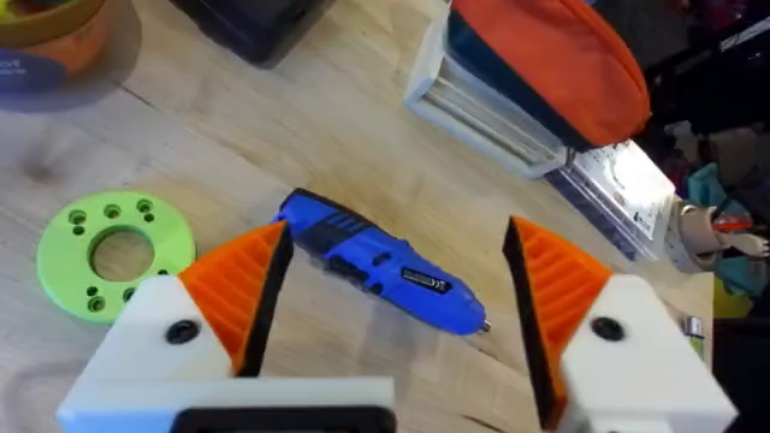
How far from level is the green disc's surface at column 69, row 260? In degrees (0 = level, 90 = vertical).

0 degrees

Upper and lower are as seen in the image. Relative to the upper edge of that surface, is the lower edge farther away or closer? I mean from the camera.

closer

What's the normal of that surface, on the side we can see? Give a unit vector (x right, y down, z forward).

x=0.46, y=-0.25, z=-0.85

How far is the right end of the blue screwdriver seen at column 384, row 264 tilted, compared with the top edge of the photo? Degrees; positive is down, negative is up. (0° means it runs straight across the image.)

32

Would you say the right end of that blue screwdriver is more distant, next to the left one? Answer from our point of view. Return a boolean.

true

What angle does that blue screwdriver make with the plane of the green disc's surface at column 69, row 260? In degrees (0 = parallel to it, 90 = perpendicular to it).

3 degrees

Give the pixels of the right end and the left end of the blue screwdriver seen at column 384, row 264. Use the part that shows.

column 488, row 330 and column 283, row 201

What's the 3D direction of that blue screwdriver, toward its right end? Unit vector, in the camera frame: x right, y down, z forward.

x=0.82, y=0.54, z=0.21

